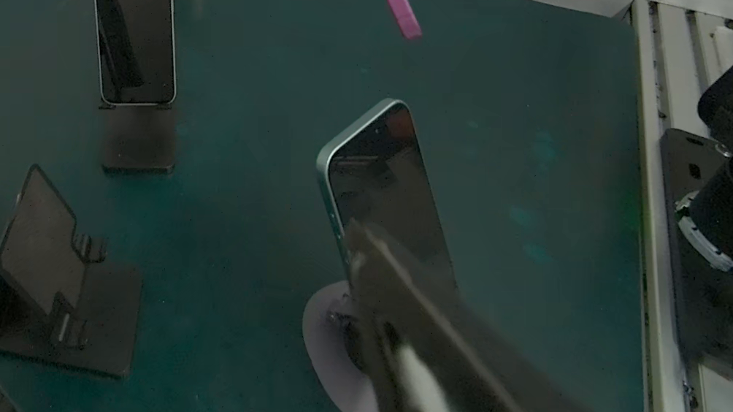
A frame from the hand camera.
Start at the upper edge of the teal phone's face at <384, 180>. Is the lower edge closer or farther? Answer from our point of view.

Farther

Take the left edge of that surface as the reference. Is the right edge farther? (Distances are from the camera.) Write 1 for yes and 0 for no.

1

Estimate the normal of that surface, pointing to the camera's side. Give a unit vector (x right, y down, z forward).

[0.75, 0.28, -0.60]

